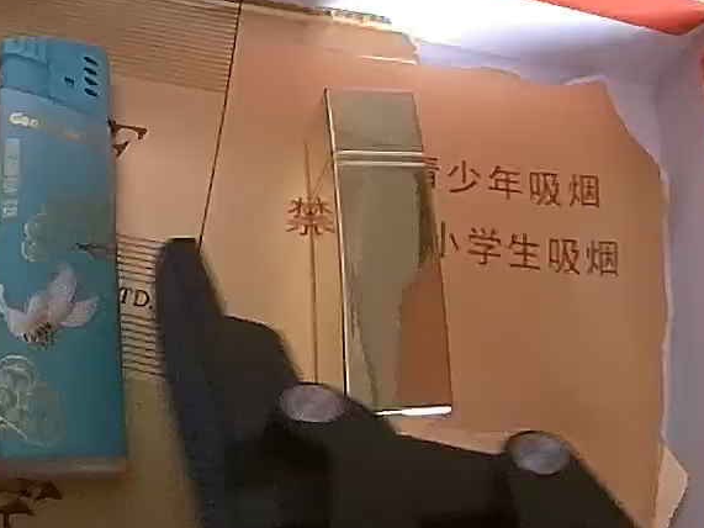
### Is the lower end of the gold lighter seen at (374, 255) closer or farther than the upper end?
Closer.

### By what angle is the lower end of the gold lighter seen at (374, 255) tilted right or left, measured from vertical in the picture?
Right by 8 degrees.

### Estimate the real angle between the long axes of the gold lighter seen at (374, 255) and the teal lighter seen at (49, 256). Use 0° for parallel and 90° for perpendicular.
3 degrees.

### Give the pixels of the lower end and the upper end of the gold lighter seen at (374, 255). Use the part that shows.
(392, 423) and (346, 86)

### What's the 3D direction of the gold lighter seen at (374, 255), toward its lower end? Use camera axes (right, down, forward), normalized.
x=0.13, y=0.93, z=-0.35

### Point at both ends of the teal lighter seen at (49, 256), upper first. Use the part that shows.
(50, 36) and (47, 475)

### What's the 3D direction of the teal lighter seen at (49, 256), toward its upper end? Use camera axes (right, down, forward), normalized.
x=-0.19, y=-0.92, z=0.34

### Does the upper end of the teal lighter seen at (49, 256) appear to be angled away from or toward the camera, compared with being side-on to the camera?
Away.

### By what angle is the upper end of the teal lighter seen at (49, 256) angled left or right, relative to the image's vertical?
0 degrees.

